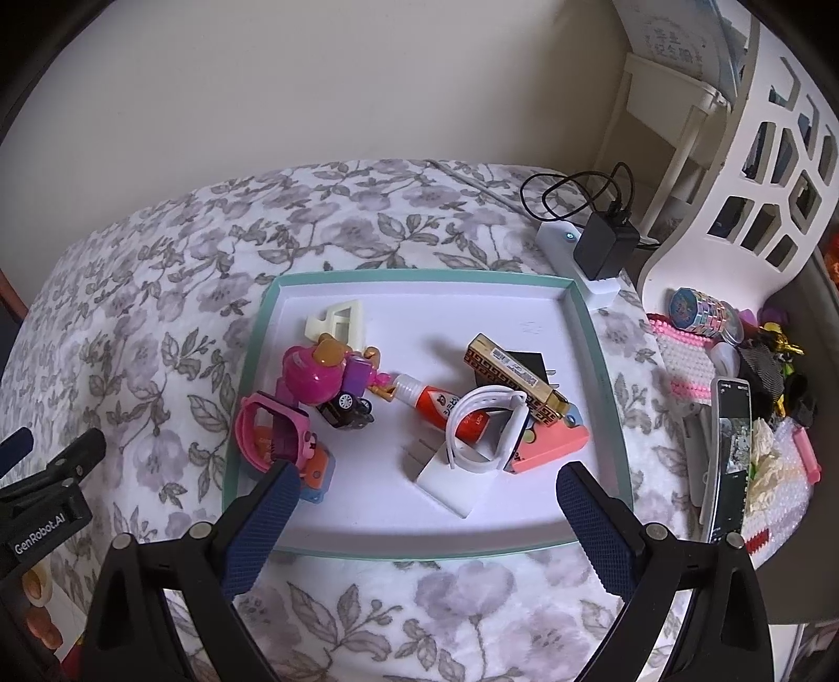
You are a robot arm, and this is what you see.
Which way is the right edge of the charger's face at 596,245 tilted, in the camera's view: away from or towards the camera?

towards the camera

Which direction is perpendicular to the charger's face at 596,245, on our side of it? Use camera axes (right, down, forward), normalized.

[-0.95, 0.25, -0.17]

